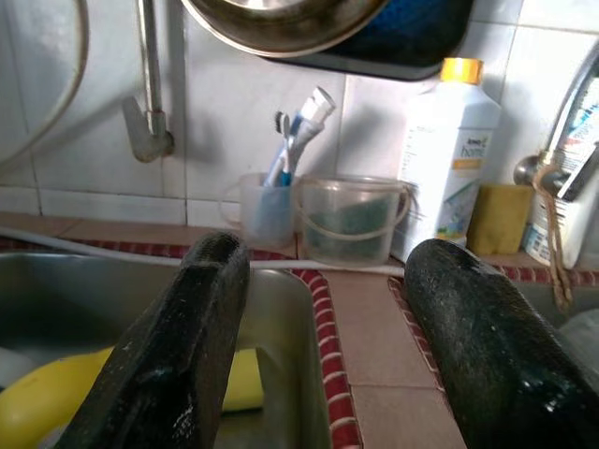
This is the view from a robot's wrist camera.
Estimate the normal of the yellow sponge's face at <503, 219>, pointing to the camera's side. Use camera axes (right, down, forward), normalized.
x=0.04, y=0.31, z=-0.95

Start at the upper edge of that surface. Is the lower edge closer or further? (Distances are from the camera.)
Further

